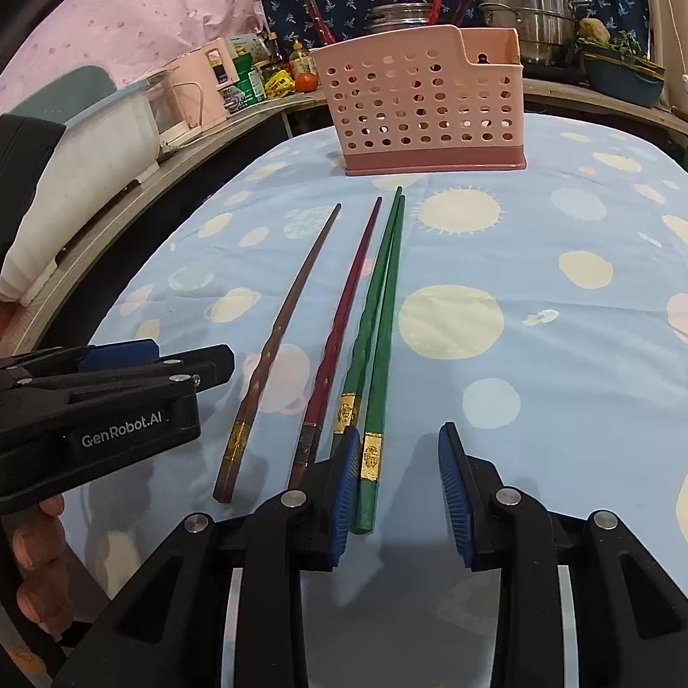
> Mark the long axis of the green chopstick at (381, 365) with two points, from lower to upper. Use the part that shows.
(363, 534) and (402, 195)
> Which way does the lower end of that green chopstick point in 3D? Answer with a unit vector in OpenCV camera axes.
[-0.16, 0.79, -0.60]
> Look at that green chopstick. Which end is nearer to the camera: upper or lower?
lower
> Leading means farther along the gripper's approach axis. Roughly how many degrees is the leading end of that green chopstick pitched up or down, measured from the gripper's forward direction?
up by 39°
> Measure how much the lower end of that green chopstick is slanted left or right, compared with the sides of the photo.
left by 7°
